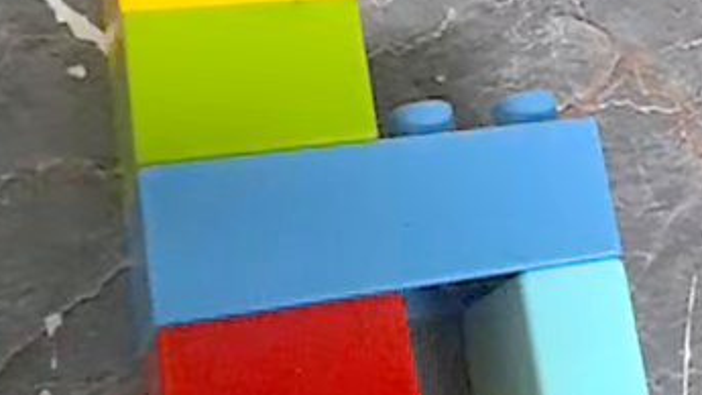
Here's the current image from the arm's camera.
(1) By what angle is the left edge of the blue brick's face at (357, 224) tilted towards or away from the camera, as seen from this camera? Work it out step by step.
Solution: Normal (right, down, forward): x=0.21, y=-0.23, z=-0.95
Result: 13 degrees towards the camera.
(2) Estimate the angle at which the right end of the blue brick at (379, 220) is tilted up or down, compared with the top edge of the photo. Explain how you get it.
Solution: Ends: right (610, 174); left (138, 267)
Result: 11 degrees up.
